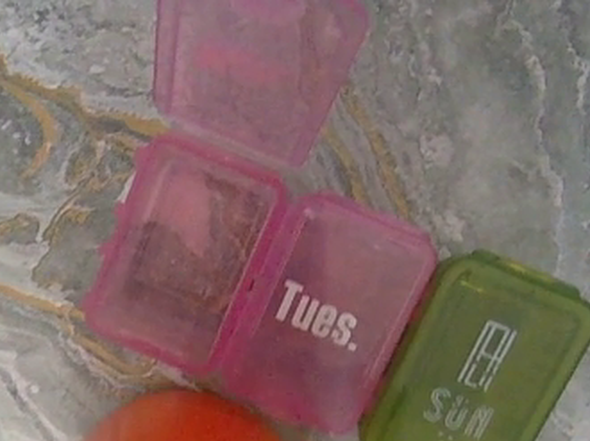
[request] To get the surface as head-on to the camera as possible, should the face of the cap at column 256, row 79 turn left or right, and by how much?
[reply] 0 degrees
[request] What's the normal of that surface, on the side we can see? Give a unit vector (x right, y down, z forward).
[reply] x=0.06, y=-0.06, z=-1.00
